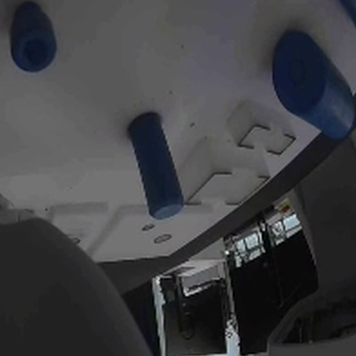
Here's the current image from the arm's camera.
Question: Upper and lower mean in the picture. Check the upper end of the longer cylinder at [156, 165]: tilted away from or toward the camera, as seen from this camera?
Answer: Away.

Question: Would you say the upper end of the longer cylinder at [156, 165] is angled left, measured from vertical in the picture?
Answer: Yes.

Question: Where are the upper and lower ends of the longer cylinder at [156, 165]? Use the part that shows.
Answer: [139, 116] and [170, 216]

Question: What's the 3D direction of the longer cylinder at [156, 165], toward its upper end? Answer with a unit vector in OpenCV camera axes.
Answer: (-0.33, -0.88, 0.35)

